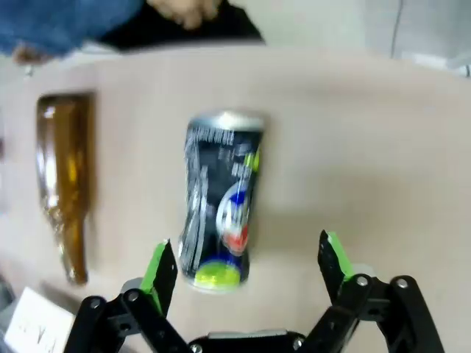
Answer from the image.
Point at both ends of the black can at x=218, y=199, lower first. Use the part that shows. x=209, y=290 and x=228, y=109
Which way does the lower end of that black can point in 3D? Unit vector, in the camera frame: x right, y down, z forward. (-0.12, 0.98, 0.19)
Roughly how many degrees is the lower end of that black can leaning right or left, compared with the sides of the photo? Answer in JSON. {"direction": "left", "degrees": 6}
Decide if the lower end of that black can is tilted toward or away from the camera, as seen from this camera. away
